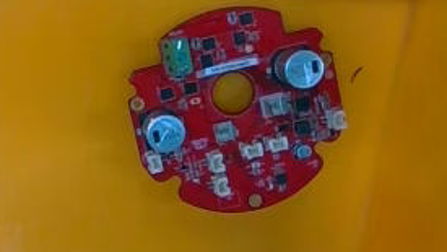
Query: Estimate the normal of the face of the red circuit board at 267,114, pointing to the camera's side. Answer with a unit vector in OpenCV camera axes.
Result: x=0.23, y=0.16, z=-0.96
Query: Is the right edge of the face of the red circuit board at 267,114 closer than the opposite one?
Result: no
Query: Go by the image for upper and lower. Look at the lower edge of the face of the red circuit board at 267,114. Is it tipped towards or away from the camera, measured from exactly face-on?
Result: away
